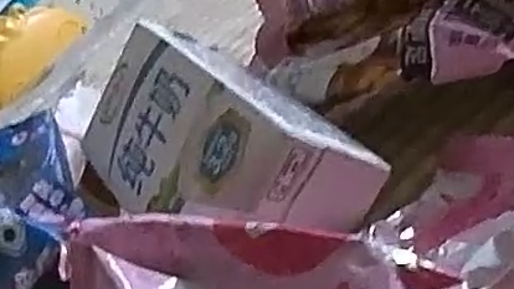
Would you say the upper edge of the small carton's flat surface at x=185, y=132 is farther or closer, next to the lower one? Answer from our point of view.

farther

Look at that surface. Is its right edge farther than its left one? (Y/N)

N

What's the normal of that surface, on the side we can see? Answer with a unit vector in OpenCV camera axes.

(-0.76, -0.27, -0.59)

